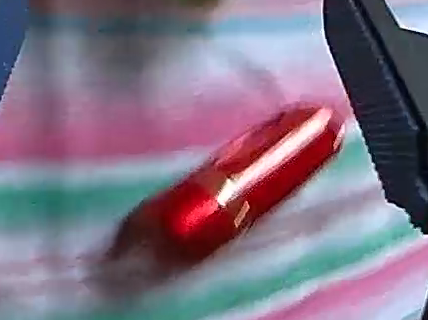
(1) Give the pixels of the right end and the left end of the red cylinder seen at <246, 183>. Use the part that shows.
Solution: <335, 110> and <152, 248>
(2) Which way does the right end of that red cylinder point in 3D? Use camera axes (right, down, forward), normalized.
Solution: [0.73, -0.54, 0.42]
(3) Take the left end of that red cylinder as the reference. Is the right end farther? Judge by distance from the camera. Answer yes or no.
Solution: Yes
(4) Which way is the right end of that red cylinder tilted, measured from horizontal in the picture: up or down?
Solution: Up
